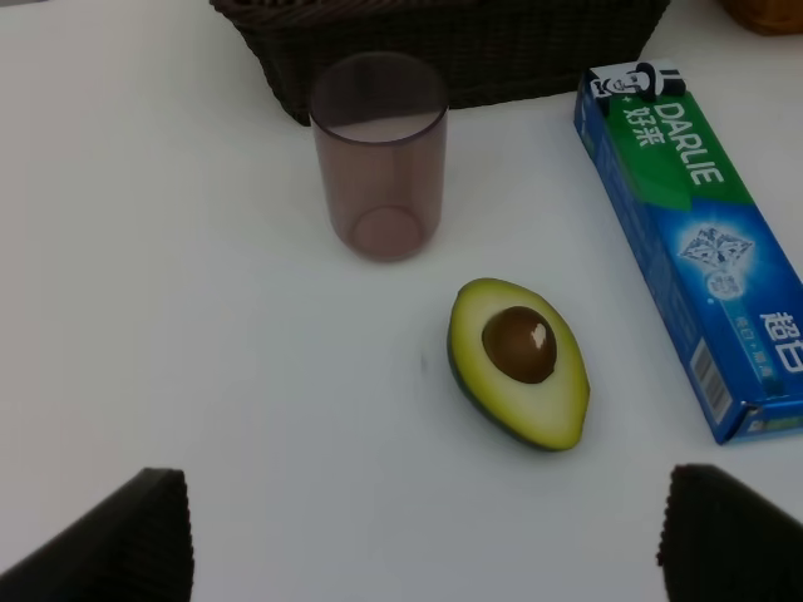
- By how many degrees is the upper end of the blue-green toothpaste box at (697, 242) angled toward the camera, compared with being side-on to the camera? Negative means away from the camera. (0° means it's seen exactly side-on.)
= -34
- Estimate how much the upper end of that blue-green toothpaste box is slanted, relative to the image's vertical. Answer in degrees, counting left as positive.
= 25
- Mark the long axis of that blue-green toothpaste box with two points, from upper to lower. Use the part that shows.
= (612, 59) and (788, 433)
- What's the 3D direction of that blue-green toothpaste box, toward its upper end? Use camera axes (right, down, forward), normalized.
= (-0.14, -0.81, 0.56)
